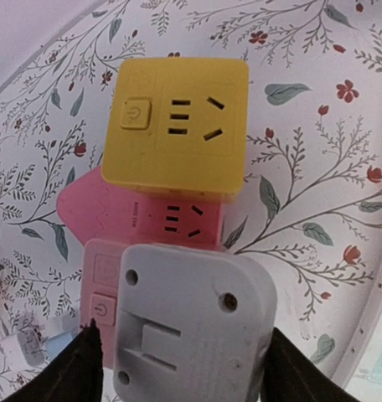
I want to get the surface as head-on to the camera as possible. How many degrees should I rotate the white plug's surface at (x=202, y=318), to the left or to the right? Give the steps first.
Normal (right, down, forward): x=-0.44, y=-0.10, z=-0.89
Result: Turn it 25° to the right
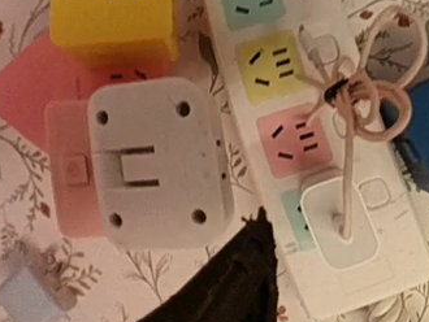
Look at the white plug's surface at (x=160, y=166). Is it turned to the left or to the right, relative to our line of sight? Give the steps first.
Normal (right, down, forward): x=-0.30, y=0.07, z=-0.95
Result: To the left
